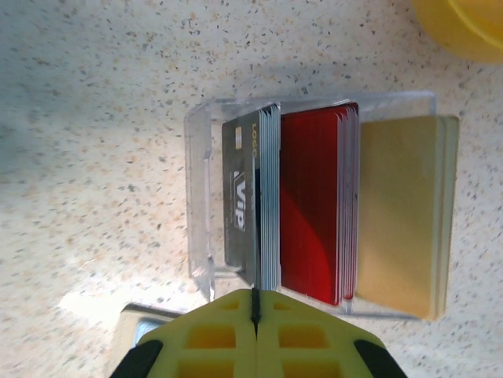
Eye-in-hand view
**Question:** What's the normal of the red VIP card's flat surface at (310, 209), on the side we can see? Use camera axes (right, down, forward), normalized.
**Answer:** (-0.68, 0.06, -0.73)

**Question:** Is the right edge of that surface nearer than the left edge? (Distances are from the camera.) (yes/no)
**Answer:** yes

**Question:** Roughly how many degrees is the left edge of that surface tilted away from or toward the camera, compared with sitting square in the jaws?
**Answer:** away by 42°

